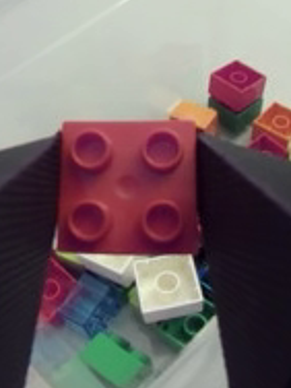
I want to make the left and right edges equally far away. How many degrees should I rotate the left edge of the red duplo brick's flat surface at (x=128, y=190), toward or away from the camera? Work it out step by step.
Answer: Normal (right, down, forward): x=0.00, y=-0.03, z=-1.00
Result: Turn it 2° toward the camera
